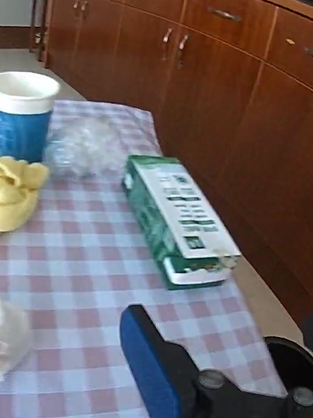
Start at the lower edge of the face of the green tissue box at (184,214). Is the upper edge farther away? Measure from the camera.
Yes.
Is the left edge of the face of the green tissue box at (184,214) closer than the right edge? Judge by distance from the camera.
Yes.
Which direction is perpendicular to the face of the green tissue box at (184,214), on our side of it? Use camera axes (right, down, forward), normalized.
[0.31, -0.75, -0.58]
